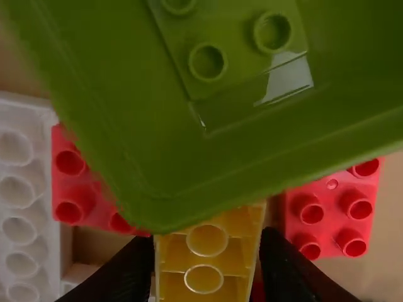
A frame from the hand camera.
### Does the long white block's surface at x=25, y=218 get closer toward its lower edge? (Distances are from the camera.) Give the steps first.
Normal (right, down, forward): (-0.02, 0.31, -0.95)
Result: no

